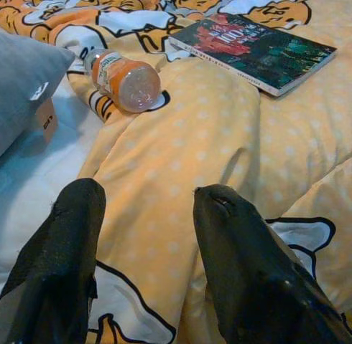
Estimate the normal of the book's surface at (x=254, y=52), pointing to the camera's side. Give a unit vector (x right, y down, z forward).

x=0.05, y=-0.63, z=-0.77

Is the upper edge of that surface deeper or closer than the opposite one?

deeper

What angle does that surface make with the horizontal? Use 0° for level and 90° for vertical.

6 degrees

